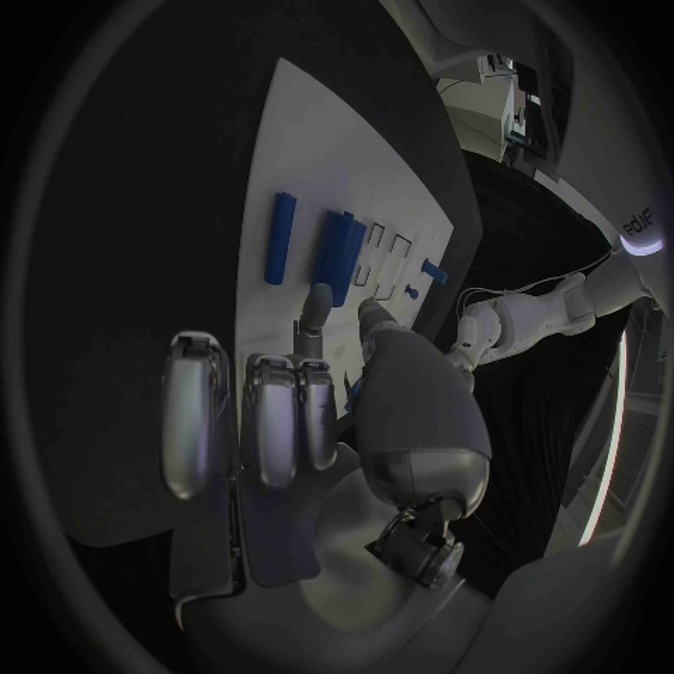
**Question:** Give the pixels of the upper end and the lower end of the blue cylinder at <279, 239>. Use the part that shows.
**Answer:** <288, 193> and <272, 284>

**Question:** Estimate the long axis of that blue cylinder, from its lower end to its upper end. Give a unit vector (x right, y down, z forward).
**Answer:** x=0.32, y=-0.80, z=-0.51

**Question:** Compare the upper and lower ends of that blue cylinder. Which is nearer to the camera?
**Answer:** the upper end

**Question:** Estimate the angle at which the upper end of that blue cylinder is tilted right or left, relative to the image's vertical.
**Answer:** right by 10°

